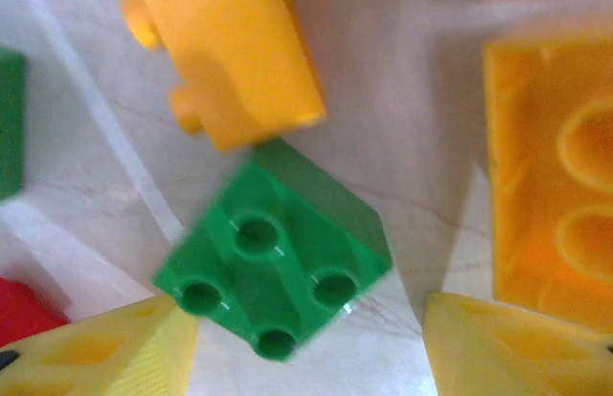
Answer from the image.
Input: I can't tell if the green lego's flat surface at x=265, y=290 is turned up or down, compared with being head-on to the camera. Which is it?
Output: Down.
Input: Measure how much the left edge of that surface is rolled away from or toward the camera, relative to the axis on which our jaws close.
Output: 3 degrees away.
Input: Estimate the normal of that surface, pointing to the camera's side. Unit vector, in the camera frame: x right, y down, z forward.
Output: [-0.04, 0.37, -0.93]
